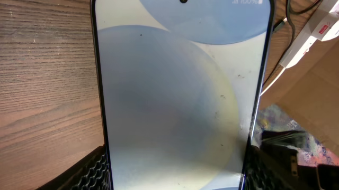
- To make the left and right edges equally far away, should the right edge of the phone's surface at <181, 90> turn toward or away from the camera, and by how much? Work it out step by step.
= Normal (right, down, forward): x=0.02, y=0.30, z=-0.96
Result: Turn it 5° toward the camera
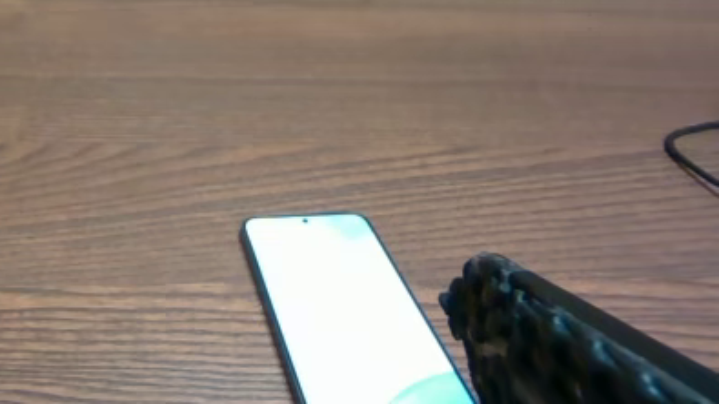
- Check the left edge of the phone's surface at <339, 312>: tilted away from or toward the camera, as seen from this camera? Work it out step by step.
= Normal (right, down, forward): x=0.25, y=-0.74, z=-0.62
Result: Toward
